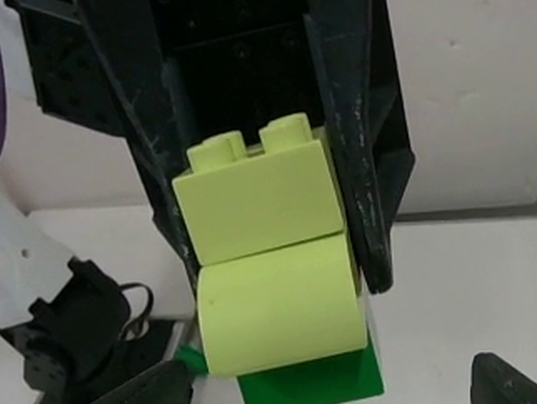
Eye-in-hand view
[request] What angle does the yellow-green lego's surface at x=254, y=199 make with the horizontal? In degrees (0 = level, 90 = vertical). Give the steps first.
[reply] Normal (right, down, forward): (-0.17, 0.04, -0.99)
Up: (-0.22, -0.79, -0.57)
Result: 55°
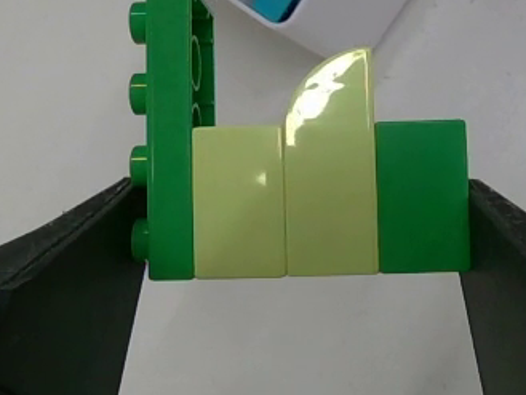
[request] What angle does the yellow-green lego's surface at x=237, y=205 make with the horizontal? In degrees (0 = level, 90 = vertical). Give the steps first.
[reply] Normal (right, down, forward): (-0.14, -0.02, -0.99)
Up: (-0.57, -0.14, -0.81)
Result: 28°
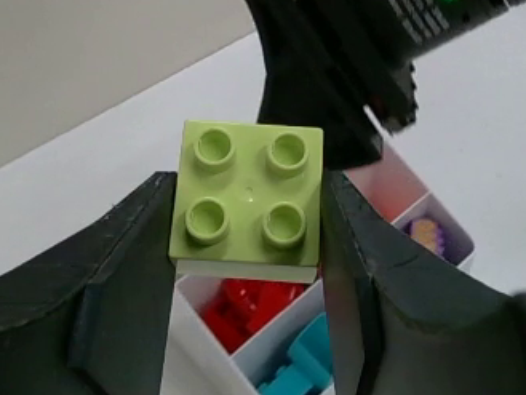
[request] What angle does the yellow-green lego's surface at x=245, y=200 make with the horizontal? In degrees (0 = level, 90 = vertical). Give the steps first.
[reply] Normal (right, down, forward): (0.01, -0.30, -0.95)
Up: (-0.05, -0.65, -0.76)
Result: 23°
